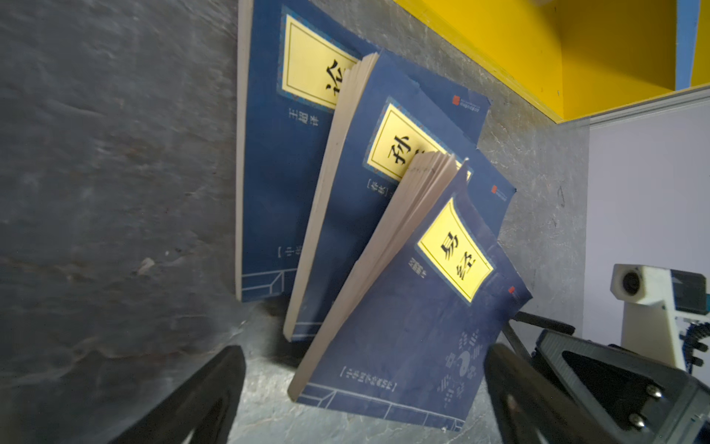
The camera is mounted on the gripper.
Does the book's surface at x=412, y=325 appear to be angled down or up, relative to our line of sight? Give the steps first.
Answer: Normal (right, down, forward): x=0.57, y=0.23, z=-0.79
Result: Down.
